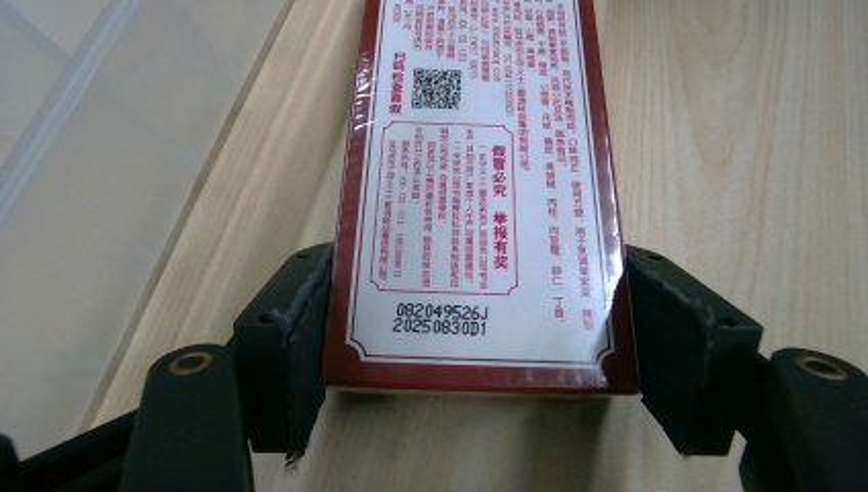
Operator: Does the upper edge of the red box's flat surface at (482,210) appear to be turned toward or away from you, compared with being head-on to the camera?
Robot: away
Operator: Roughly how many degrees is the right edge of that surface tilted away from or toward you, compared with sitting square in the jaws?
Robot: toward by 1 degree
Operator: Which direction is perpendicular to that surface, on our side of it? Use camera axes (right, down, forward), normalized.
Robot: x=-0.01, y=-0.33, z=-0.94
